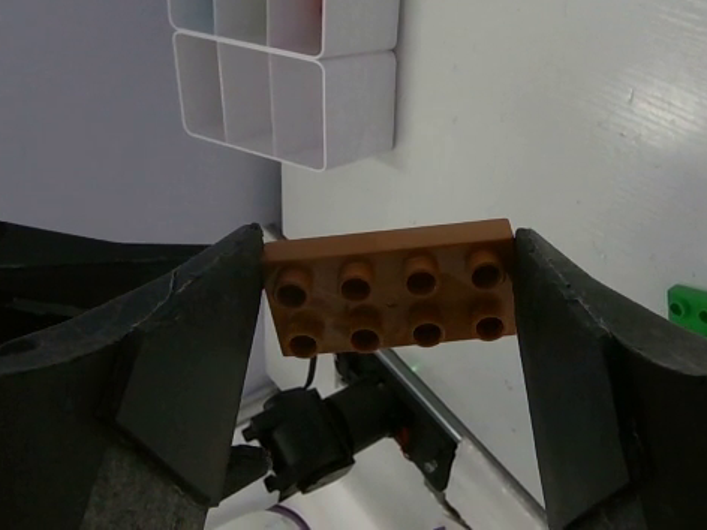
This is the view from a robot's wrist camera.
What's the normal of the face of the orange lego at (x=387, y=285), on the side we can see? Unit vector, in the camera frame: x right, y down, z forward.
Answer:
(-0.06, 0.50, -0.86)
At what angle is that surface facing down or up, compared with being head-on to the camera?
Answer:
32 degrees down
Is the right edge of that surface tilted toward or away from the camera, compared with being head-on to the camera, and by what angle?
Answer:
0 degrees
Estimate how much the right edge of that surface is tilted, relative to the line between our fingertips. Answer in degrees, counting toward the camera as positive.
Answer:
-2
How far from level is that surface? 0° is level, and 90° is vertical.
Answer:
54 degrees
